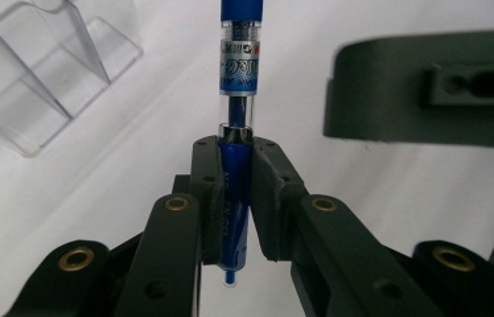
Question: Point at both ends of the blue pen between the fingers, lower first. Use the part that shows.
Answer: (233, 286) and (240, 0)

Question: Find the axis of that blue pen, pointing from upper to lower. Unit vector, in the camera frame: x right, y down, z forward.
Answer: x=-0.03, y=0.98, z=0.19

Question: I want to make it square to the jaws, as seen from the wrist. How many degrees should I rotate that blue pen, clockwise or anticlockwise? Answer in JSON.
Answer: {"turn": "anticlockwise", "degrees": 1}

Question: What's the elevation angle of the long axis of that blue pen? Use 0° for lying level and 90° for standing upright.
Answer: 27 deg

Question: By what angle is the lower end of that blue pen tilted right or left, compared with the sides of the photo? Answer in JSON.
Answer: {"direction": "left", "degrees": 1}

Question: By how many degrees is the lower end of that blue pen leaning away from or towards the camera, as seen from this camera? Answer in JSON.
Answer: {"direction": "away", "degrees": 10}

